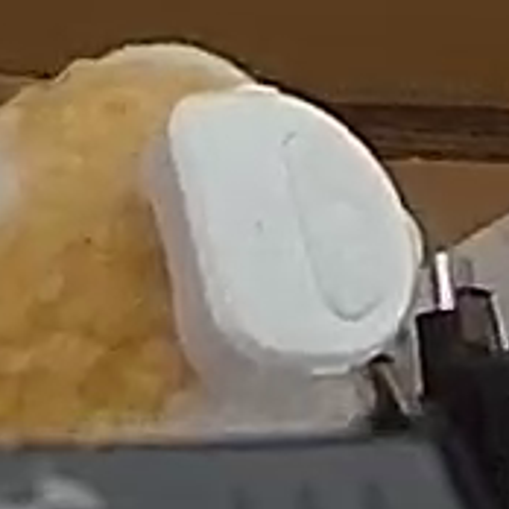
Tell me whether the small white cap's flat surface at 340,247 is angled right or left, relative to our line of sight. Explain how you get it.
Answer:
Normal (right, down, forward): x=0.62, y=-0.32, z=-0.71
Result: right
